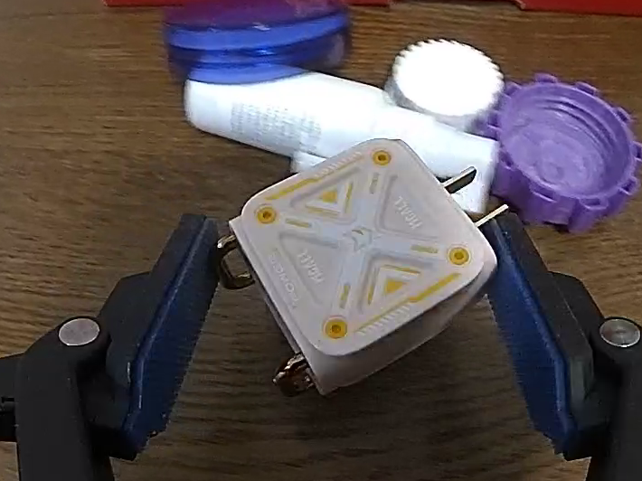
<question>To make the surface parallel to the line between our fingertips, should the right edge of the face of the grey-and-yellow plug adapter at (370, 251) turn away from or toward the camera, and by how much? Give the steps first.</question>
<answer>Normal (right, down, forward): [-0.04, -0.43, -0.90]
Line between the fingertips: [1.00, 0.01, -0.03]
Result: Turn it away from the camera by 1 degree.</answer>
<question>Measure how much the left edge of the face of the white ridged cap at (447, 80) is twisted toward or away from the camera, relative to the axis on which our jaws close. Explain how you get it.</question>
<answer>Normal (right, down, forward): [-0.03, -0.49, -0.87]
Line between the fingertips: [1.00, 0.01, -0.03]
Result: 0 degrees.</answer>
